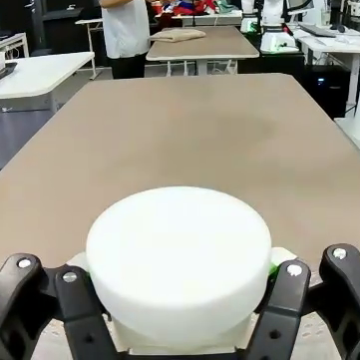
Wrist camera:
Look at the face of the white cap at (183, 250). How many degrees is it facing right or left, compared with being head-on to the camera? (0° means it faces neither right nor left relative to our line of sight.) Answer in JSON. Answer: {"direction": "left", "degrees": 4}
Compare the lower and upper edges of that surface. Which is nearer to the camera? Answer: lower
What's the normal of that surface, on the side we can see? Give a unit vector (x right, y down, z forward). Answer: (-0.06, -0.82, -0.57)
